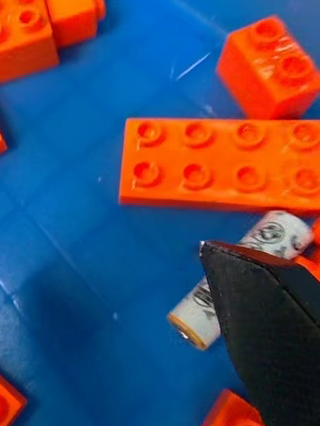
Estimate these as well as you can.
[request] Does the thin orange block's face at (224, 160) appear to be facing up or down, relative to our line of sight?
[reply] up
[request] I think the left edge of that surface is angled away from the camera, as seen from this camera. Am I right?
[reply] no
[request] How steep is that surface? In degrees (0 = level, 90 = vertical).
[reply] 3 deg
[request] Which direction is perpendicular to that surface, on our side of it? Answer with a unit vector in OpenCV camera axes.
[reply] [0.14, -0.30, -0.94]
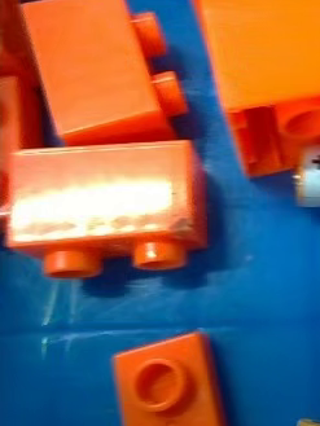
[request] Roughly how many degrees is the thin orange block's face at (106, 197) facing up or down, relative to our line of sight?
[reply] 16 deg up
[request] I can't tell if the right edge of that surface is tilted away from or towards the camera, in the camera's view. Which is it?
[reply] towards
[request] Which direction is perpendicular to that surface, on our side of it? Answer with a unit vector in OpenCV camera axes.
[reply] [-0.22, -0.24, -0.95]
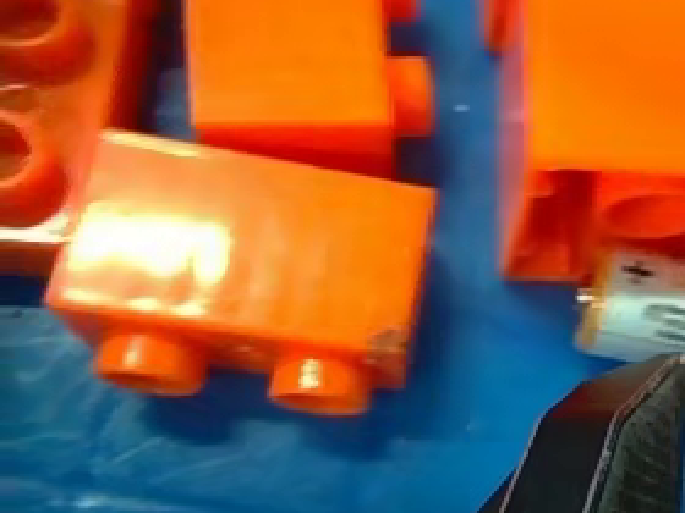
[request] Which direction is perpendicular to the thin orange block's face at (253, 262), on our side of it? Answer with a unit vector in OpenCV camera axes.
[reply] [-0.01, -0.32, -0.95]
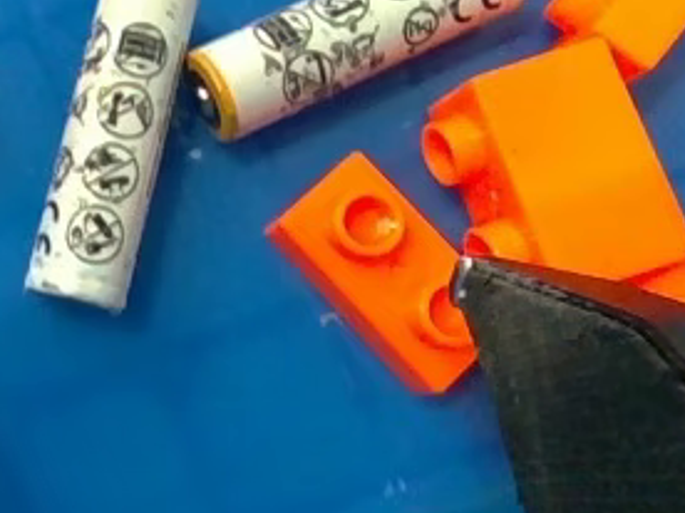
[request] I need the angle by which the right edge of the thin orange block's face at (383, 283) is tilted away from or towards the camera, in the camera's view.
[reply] 17 deg away
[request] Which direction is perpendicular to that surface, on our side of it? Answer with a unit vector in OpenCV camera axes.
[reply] [0.26, -0.10, -0.96]
